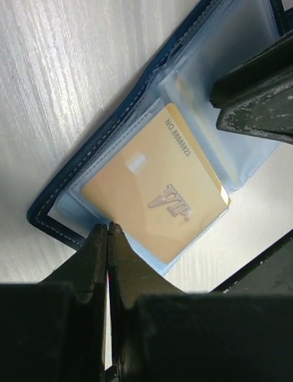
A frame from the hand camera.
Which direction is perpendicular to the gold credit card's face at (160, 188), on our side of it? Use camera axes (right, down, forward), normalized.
x=0.51, y=0.44, z=-0.74
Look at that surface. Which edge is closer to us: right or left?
the left edge
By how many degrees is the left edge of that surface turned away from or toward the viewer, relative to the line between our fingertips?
25° toward the viewer
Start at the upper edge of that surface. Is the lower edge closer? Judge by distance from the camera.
no
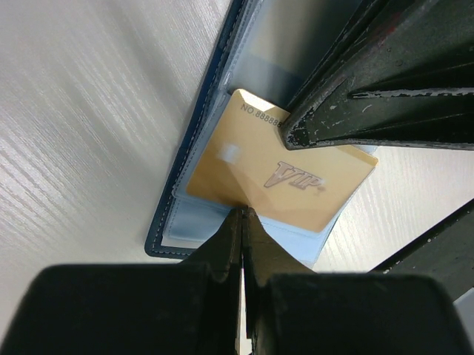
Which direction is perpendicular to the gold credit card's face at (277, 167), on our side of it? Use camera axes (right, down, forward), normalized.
x=0.22, y=0.48, z=-0.85
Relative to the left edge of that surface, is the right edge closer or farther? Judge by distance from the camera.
farther
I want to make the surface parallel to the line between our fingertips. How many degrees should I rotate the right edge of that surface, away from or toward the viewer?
turn it 14° toward the viewer
